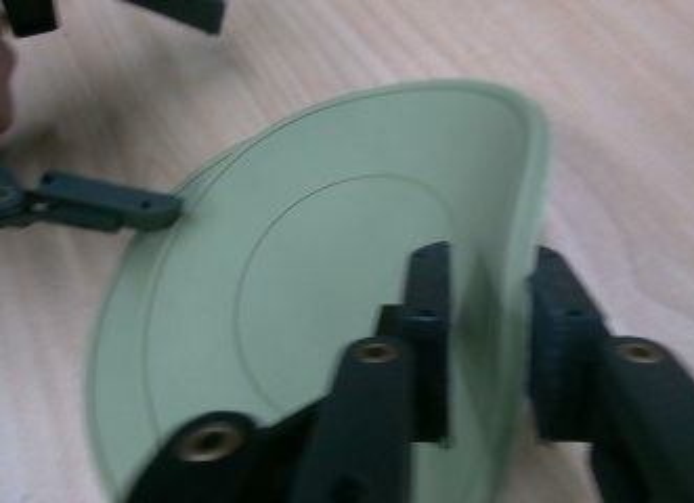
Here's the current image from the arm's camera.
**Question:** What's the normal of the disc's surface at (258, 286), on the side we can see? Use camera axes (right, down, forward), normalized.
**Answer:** [-0.36, -0.31, -0.88]

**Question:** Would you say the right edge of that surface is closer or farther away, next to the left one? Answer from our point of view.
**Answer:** Closer

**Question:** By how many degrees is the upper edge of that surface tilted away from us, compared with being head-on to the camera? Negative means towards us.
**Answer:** 17

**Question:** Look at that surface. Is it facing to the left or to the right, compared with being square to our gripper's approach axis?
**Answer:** Left

